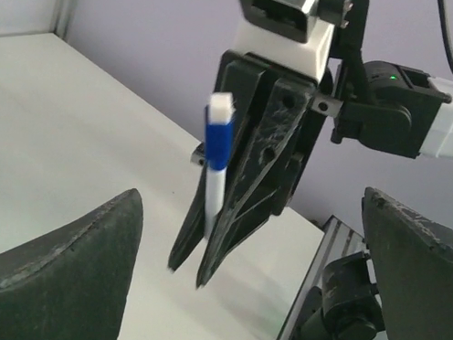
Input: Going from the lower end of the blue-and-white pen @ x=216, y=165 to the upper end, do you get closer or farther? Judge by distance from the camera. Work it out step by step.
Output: Ends: upper x=222, y=92; lower x=210, y=240
Axis, lower to upper (right, down, forward): x=0.07, y=-0.65, z=-0.76
Result: Closer.
